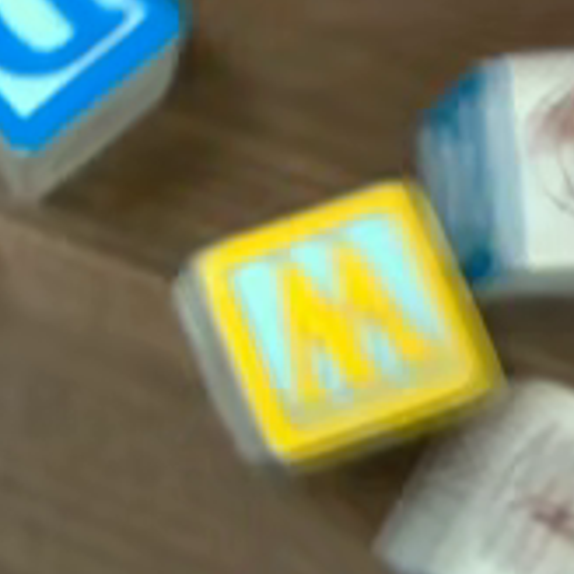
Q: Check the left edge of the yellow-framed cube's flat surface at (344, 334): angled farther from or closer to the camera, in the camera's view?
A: closer
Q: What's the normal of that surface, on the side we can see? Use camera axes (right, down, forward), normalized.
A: x=0.16, y=-0.16, z=-0.97
